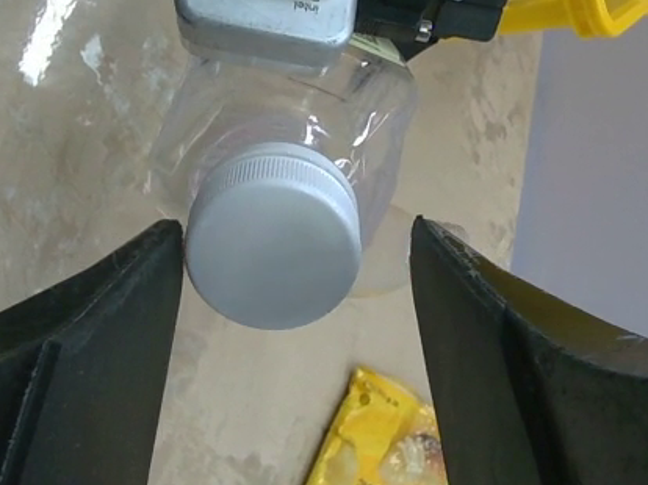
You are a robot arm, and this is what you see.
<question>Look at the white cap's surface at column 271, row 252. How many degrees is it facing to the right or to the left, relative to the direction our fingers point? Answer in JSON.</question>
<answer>{"direction": "left", "degrees": 1}</answer>
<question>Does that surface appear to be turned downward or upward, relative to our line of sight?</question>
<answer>down</answer>
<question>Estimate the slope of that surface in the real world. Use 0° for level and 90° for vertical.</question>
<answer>48 degrees</answer>
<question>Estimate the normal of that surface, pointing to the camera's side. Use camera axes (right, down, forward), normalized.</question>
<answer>(0.02, 0.48, -0.88)</answer>
